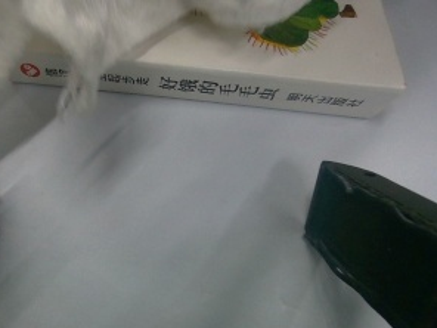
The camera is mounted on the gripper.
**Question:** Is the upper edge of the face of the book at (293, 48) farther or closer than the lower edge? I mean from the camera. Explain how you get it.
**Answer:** Normal (right, down, forward): [0.25, -0.42, -0.87]
Result: farther

